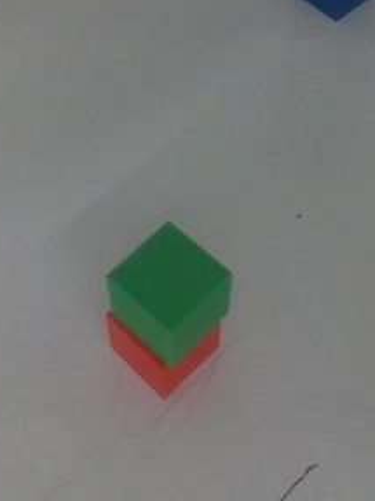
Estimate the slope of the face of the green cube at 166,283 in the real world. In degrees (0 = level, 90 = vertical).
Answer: 7 degrees
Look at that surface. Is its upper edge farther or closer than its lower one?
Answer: farther
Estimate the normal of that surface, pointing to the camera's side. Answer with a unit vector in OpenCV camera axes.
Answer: [0.00, -0.42, -0.91]
